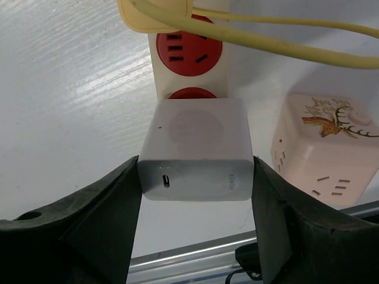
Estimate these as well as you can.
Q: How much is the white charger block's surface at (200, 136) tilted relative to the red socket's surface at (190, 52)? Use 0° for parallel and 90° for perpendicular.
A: 88 degrees
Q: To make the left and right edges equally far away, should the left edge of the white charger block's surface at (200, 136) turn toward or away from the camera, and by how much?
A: turn it toward the camera by 5 degrees
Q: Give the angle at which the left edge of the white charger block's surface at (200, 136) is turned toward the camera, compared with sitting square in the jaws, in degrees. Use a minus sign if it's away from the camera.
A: -2
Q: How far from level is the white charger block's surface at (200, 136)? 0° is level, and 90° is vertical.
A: 89 degrees
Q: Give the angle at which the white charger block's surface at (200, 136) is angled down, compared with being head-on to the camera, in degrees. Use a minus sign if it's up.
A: -52
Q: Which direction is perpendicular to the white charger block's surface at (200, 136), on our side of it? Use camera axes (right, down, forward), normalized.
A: [-0.08, -0.78, -0.63]
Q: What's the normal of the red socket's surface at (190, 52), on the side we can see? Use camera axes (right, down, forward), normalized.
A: [-0.05, 0.65, -0.75]
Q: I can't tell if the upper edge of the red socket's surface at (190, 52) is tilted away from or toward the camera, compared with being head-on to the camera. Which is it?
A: toward the camera
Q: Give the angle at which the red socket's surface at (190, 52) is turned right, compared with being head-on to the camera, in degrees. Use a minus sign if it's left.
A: -3
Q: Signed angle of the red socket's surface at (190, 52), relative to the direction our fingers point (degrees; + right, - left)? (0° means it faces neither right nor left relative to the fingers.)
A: 0
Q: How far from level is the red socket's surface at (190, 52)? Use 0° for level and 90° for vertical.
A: 2 degrees
